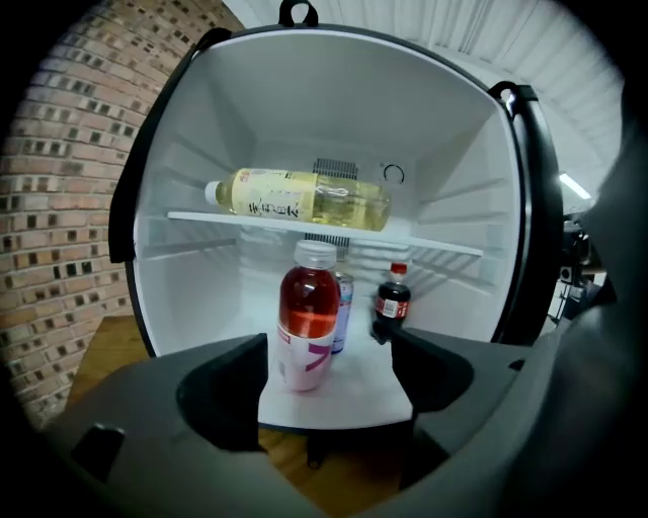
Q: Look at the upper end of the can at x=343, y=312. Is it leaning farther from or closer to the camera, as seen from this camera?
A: Closer to the camera.
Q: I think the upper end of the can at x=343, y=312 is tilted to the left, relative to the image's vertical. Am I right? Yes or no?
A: No.
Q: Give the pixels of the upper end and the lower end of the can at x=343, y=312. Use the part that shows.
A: x=349, y=272 and x=337, y=354
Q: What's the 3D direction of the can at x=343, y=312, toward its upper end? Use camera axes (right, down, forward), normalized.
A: x=0.08, y=-0.98, z=-0.17
